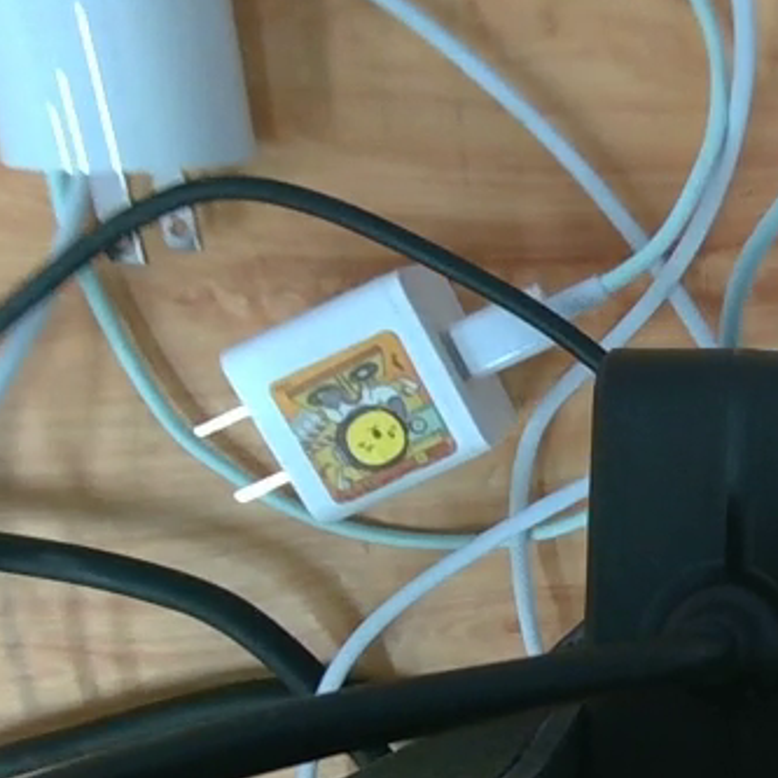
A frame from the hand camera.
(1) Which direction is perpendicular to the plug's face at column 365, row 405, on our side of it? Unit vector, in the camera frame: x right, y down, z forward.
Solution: (-0.23, 0.15, -0.96)
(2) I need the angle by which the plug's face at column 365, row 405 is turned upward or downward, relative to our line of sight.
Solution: Down by 10 degrees.
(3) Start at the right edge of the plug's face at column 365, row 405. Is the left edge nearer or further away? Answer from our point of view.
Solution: Further away.
